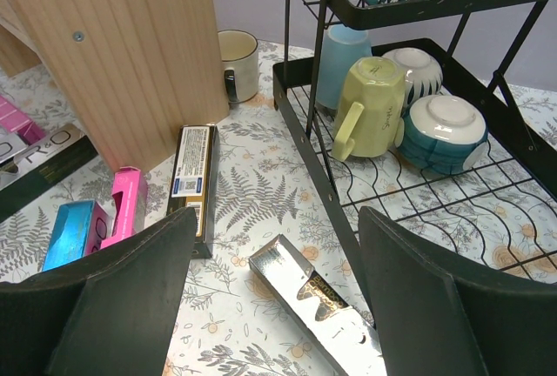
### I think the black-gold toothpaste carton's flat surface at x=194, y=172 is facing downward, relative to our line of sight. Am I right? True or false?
False

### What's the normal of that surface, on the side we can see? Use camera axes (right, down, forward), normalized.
x=0.00, y=-0.59, z=-0.81

